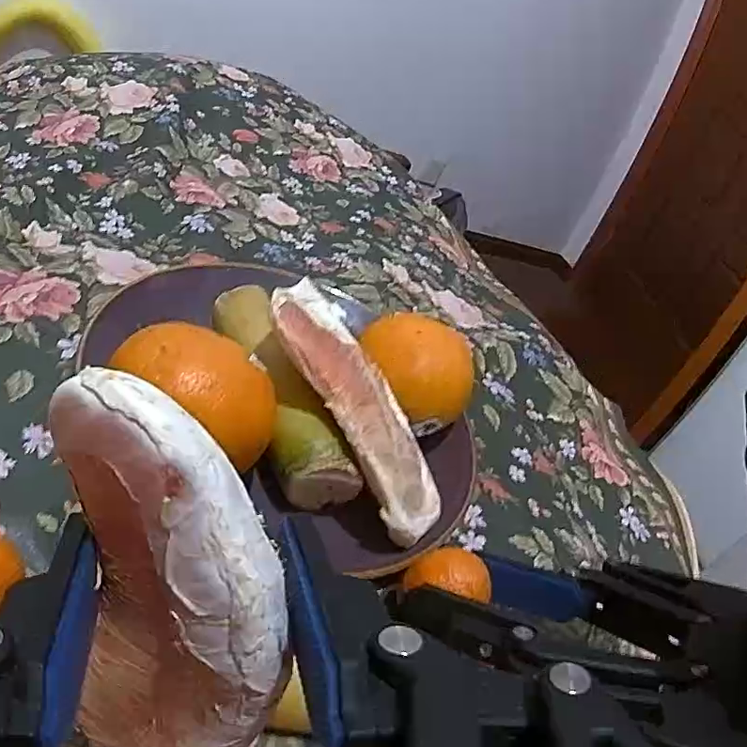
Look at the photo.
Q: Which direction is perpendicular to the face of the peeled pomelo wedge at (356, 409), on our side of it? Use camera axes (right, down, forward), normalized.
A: x=0.68, y=-0.47, z=-0.56
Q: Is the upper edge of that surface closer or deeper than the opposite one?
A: deeper
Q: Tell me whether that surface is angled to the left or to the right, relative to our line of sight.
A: to the right
